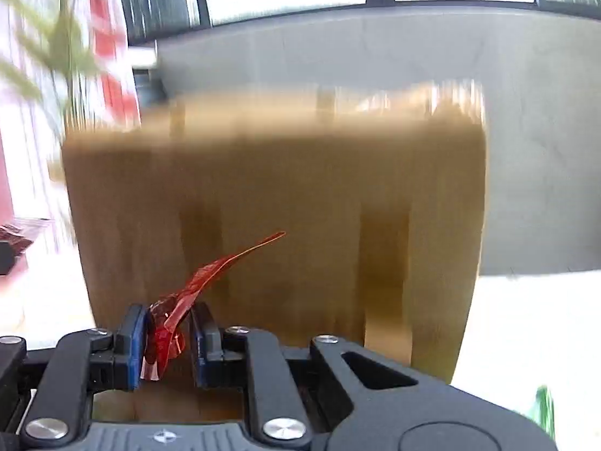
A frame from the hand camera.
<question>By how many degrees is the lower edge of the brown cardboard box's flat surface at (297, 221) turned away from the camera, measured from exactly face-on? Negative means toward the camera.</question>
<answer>19</answer>
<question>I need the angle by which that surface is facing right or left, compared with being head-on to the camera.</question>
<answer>14° left</answer>
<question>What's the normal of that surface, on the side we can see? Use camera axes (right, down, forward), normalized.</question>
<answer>(-0.22, 0.33, -0.92)</answer>
